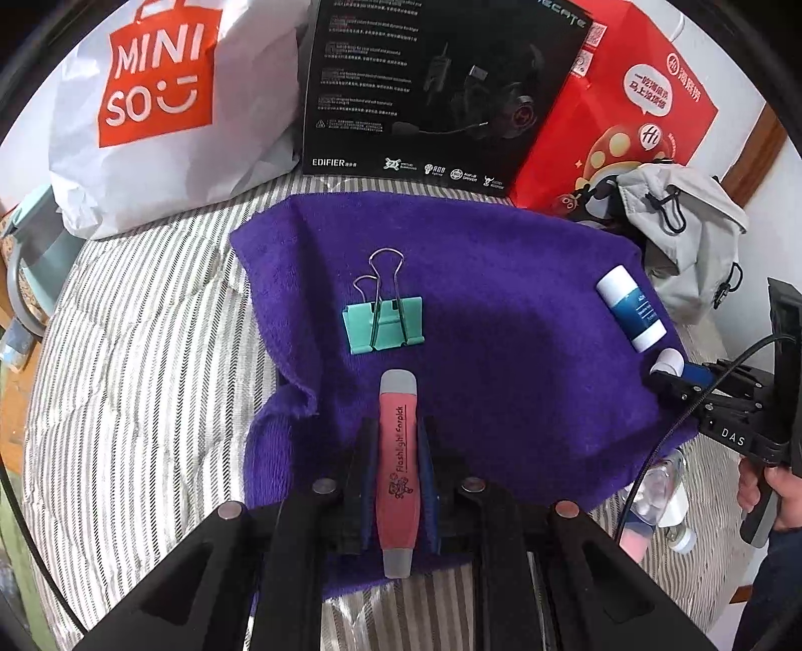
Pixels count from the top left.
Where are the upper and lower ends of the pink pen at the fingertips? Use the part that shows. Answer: (396,369) and (397,578)
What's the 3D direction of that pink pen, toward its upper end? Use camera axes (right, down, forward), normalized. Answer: (-0.01, -0.83, 0.55)
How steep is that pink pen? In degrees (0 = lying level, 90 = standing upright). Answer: 2 deg.
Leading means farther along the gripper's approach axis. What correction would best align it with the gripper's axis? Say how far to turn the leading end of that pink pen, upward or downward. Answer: Turn it 45 deg downward.
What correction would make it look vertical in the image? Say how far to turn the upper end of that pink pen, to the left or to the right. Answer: 0 deg.
